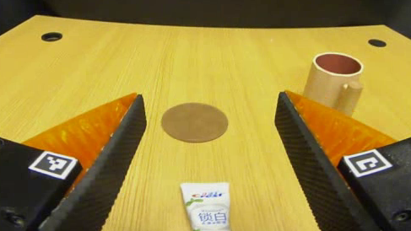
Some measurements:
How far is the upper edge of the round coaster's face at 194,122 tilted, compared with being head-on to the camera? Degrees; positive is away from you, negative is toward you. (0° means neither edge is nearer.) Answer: 44
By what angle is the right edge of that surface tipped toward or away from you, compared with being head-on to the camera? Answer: 3° away.
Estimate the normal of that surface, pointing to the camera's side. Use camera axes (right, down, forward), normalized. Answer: (0.06, -0.71, -0.70)
